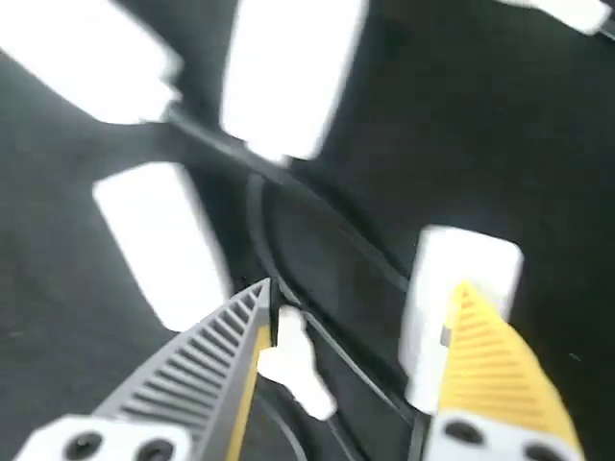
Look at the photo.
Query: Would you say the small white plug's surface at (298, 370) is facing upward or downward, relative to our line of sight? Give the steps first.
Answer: Normal (right, down, forward): (0.04, 0.21, -0.98)
Result: down
